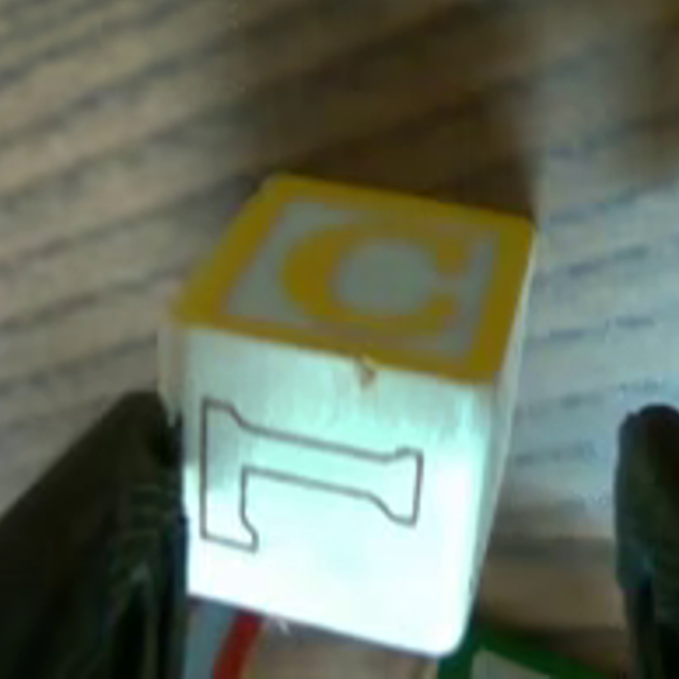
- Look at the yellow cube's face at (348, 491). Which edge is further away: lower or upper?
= Lower.
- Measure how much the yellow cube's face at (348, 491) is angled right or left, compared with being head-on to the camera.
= Left by 14 degrees.
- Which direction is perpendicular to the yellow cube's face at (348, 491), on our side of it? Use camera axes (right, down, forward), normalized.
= (-0.22, 0.38, -0.90)
